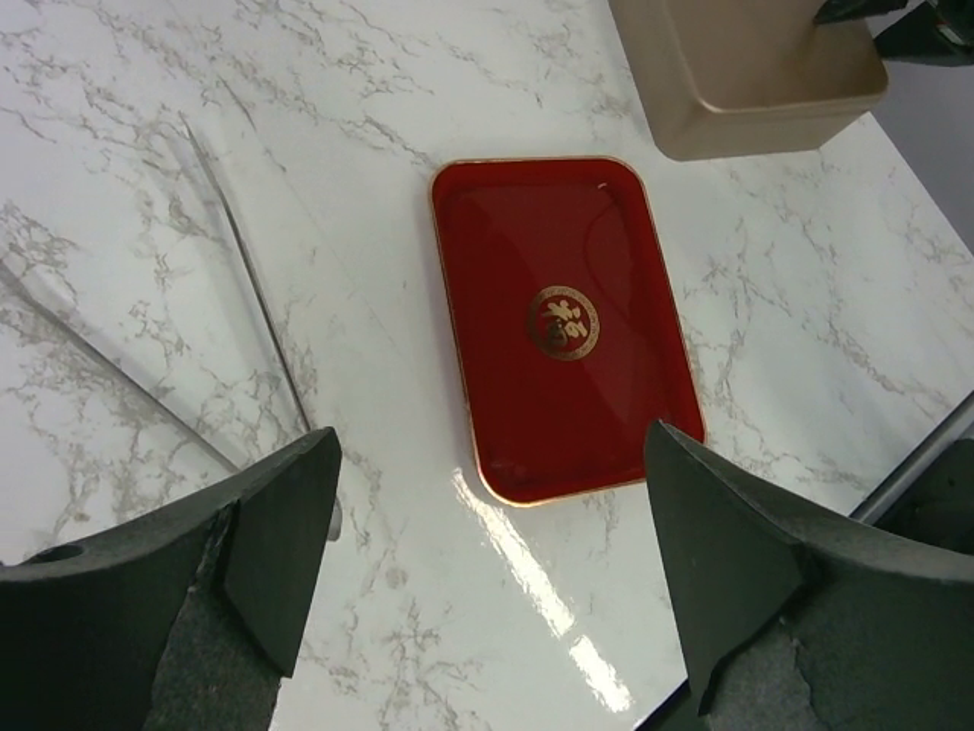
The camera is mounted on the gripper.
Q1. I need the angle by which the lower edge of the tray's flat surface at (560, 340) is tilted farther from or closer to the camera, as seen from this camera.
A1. 17° closer to the camera

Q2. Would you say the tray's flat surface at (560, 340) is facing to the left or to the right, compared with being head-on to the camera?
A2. to the right

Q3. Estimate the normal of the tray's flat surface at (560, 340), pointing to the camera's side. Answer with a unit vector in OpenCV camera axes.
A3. [0.25, -0.23, -0.94]

